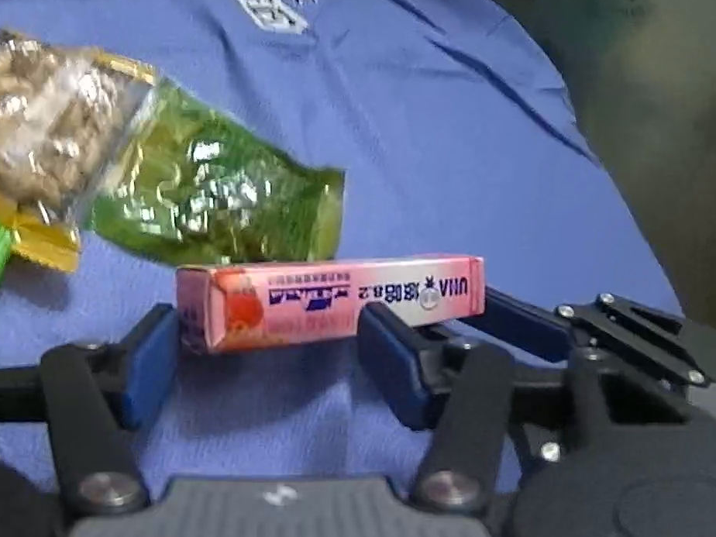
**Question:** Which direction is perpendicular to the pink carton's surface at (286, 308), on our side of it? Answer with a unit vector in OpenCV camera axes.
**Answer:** [0.63, 0.04, -0.78]

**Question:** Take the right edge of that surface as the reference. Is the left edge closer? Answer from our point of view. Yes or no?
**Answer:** yes

